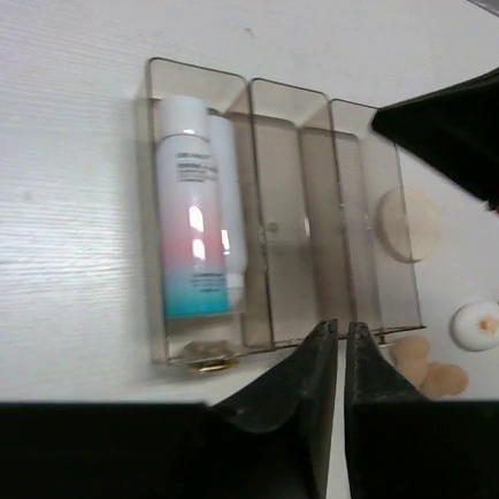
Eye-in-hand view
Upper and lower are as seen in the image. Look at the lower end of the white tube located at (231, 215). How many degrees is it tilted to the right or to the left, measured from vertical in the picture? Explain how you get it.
Ends: lower (240, 310); upper (222, 115)
Result: To the right by 5°.

